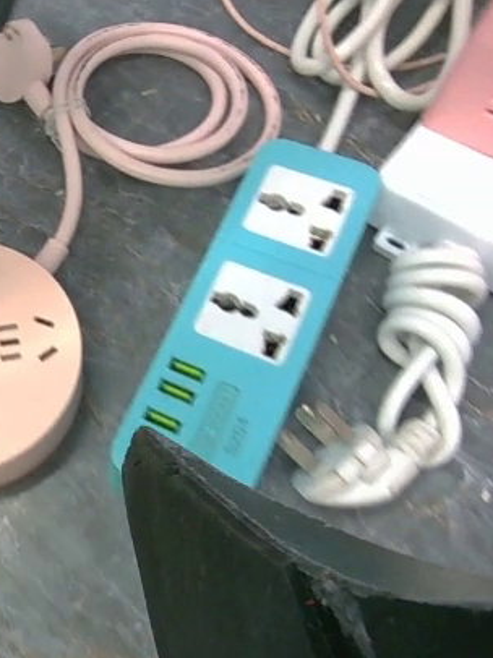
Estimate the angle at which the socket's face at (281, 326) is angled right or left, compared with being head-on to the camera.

right by 15 degrees

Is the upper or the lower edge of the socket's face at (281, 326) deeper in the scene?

upper

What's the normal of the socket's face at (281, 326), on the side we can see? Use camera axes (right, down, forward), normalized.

x=0.19, y=-0.43, z=-0.88

